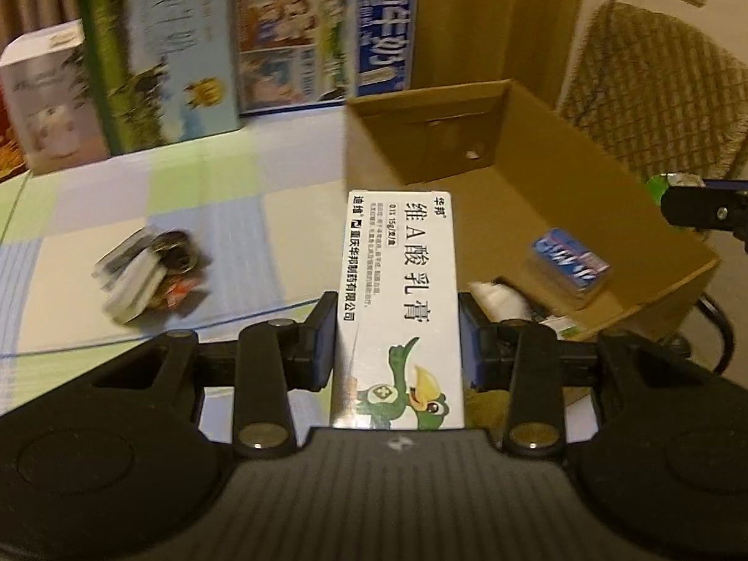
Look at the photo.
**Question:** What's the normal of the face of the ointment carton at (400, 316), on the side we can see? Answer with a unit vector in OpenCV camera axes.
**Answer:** [-0.03, -0.50, -0.87]

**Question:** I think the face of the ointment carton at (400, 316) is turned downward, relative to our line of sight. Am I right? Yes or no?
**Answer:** No.

